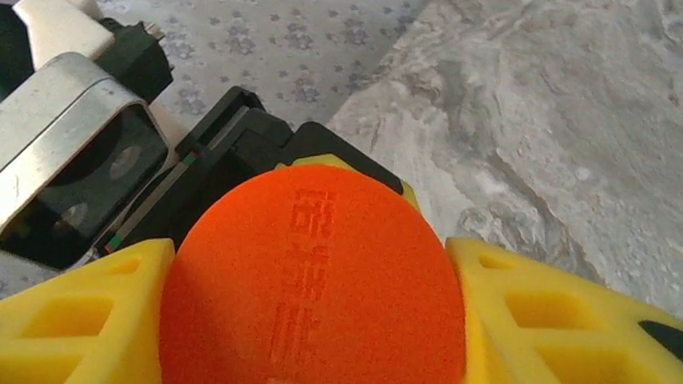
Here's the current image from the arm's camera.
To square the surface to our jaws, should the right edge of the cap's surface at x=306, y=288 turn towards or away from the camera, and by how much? turn it 2 degrees away from the camera
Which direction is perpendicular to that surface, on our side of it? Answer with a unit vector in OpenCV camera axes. [0.02, -0.31, -0.95]
